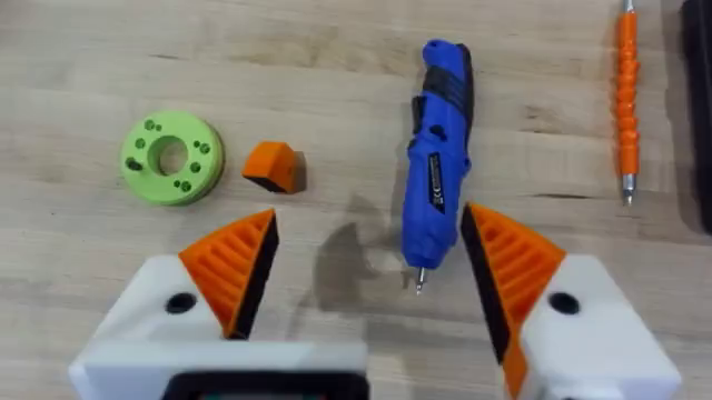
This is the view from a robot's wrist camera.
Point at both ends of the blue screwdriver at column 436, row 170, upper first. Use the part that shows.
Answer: column 452, row 40 and column 420, row 294
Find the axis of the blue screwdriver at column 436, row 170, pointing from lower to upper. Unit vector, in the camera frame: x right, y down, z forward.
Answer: x=0.16, y=-0.97, z=0.17
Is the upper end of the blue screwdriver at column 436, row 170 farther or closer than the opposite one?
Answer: farther
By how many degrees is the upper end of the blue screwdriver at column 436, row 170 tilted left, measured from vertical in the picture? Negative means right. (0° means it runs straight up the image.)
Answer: -7
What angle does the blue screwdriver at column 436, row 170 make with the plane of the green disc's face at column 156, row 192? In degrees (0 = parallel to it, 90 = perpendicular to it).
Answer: 3 deg
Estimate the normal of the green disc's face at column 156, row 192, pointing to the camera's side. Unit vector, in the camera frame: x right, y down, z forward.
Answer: x=-0.04, y=-0.13, z=-0.99
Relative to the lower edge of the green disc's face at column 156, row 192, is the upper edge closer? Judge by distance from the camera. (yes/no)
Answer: no
